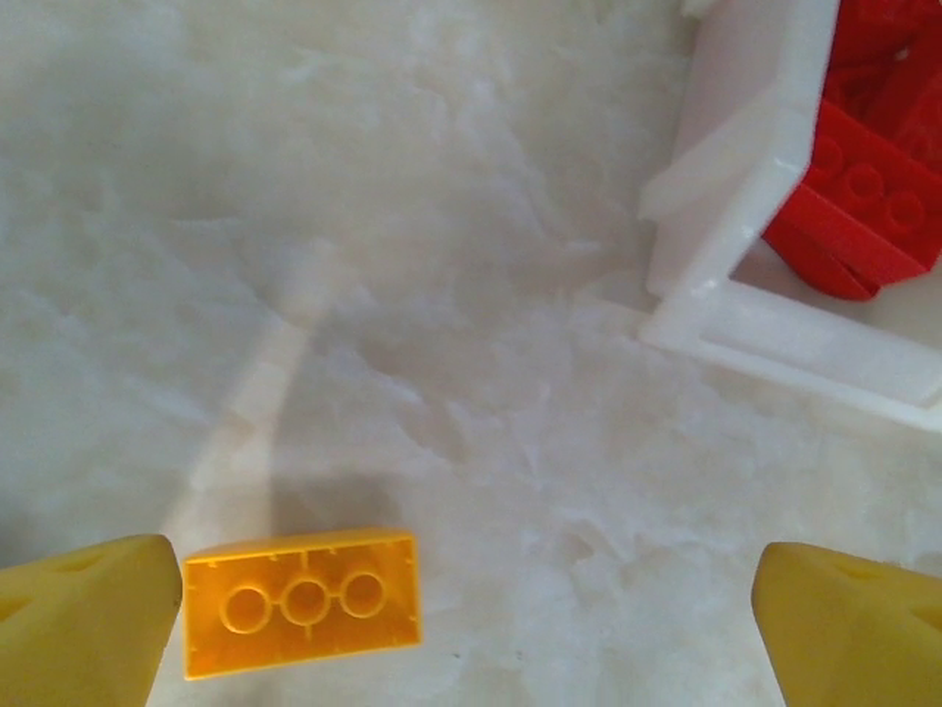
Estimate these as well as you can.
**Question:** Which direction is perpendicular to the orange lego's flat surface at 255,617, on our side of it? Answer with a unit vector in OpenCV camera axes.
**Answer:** x=0.27, y=-0.16, z=-0.95

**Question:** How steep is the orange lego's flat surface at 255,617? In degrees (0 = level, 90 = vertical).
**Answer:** 4°.

